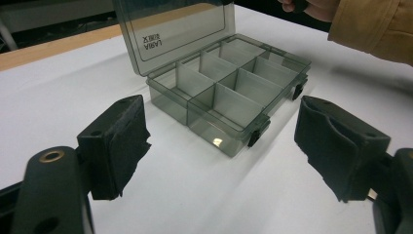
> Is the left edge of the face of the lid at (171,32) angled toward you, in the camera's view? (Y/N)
Y
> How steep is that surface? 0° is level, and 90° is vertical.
69 deg
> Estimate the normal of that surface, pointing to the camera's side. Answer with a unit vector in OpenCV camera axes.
(0.71, 0.22, -0.67)
